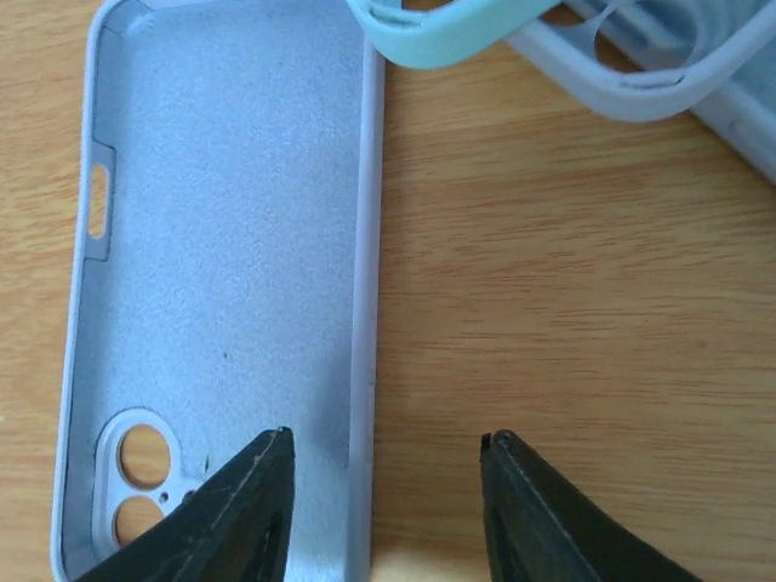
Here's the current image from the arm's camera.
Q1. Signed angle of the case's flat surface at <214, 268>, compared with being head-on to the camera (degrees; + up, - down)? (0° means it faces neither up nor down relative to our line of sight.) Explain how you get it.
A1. Normal (right, down, forward): x=-0.21, y=-0.08, z=-0.97
Result: 8

